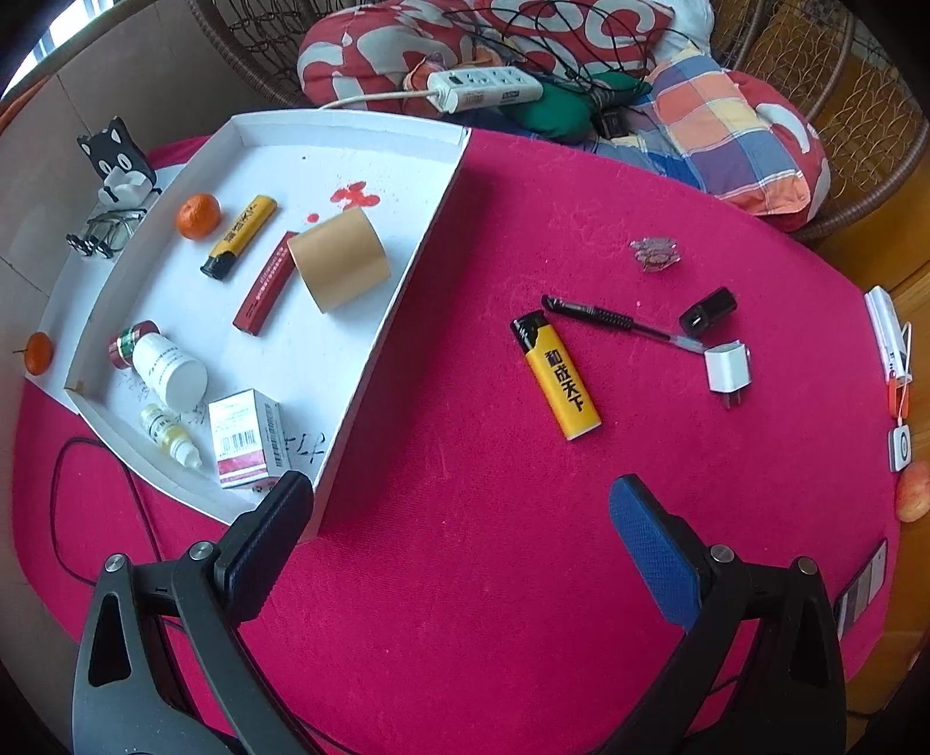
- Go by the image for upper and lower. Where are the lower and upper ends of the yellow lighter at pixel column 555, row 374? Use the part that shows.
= column 583, row 435 and column 525, row 313
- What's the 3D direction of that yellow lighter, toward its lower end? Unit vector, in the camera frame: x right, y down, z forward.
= x=0.37, y=0.89, z=-0.26
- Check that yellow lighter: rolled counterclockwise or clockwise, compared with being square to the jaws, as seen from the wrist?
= counterclockwise
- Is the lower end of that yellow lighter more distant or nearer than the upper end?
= nearer
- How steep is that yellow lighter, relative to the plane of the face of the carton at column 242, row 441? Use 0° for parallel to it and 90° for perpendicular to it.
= 1 degree
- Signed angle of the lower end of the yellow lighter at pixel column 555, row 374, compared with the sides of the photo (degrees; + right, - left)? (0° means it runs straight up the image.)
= 25
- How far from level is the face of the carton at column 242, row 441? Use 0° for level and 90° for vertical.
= 1 degree
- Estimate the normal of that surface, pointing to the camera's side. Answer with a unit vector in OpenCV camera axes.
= x=0.08, y=-0.28, z=-0.96
